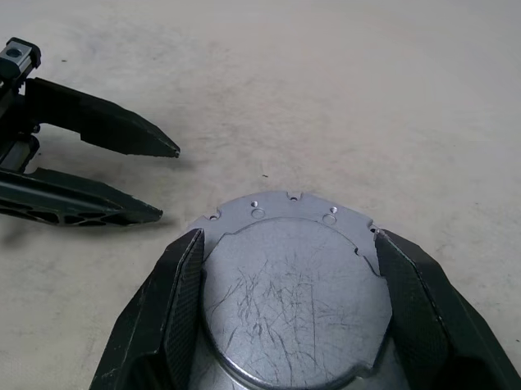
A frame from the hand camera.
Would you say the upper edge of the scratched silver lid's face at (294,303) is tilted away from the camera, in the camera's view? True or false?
true
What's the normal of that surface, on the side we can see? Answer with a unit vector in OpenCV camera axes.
x=-0.01, y=-0.70, z=-0.71
